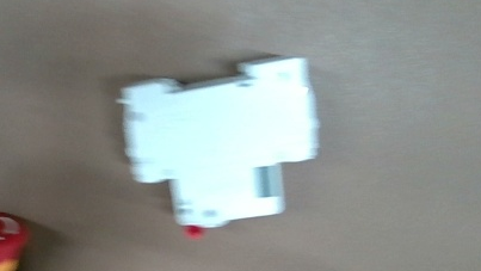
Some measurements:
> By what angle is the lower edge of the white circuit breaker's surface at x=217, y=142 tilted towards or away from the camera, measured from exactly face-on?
12 degrees away from the camera
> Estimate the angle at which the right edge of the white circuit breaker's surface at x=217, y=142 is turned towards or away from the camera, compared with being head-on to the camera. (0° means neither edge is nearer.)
5 degrees away from the camera
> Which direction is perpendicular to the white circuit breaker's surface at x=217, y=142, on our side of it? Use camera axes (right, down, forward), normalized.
[0.13, 0.19, -0.97]
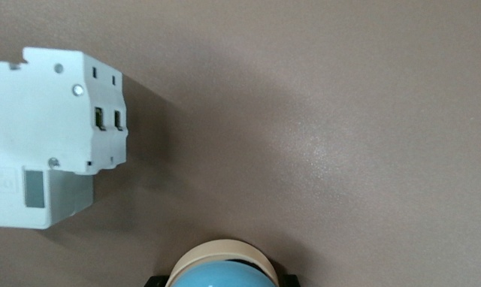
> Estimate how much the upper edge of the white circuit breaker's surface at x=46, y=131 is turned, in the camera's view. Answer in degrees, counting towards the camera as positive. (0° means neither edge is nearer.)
3
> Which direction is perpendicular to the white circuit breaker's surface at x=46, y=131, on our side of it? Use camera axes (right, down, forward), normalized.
[0.04, 0.06, -1.00]
